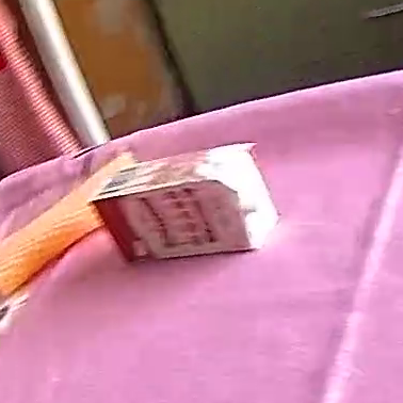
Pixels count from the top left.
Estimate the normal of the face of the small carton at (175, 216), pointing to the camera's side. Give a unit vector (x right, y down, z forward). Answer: (-0.44, 0.58, -0.69)
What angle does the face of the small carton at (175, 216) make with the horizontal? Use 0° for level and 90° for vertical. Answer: 90°.
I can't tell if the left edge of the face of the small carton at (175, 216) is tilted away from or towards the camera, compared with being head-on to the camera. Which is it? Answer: Away.
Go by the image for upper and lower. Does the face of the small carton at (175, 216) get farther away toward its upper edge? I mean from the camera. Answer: No.
